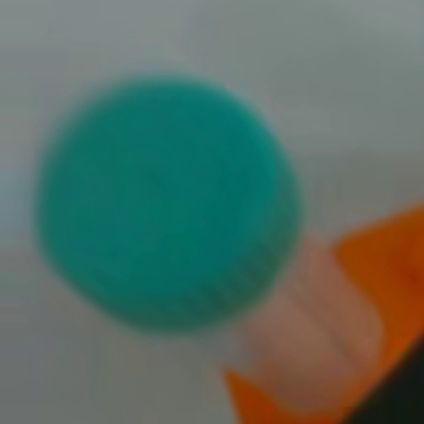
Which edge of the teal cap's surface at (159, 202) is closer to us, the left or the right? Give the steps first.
Normal (right, down, forward): [-0.26, -0.32, -0.91]
Result: The right edge

